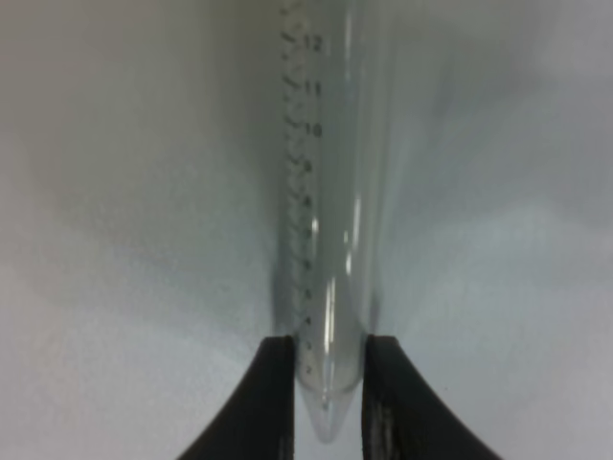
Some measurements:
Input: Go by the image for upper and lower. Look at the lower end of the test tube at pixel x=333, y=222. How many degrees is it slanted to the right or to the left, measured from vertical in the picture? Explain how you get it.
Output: Ends: lower x=322, y=441; upper x=345, y=0
Result: 3° to the left
